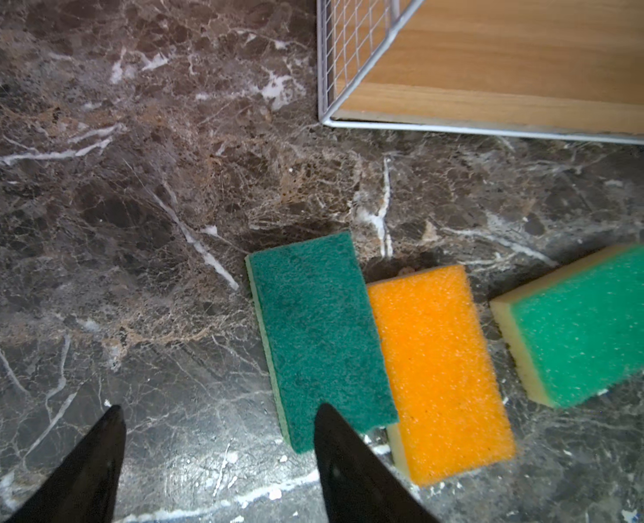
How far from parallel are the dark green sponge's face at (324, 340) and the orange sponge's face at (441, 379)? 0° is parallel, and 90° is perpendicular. 1 deg
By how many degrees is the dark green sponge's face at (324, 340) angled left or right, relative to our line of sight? 24 deg right
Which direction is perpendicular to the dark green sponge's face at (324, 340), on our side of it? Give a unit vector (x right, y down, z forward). [0.41, -0.10, -0.91]
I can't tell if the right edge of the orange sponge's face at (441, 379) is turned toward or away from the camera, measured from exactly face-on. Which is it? Away from the camera
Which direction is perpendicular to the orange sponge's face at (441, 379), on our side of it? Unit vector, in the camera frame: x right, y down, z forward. [0.40, -0.10, -0.91]
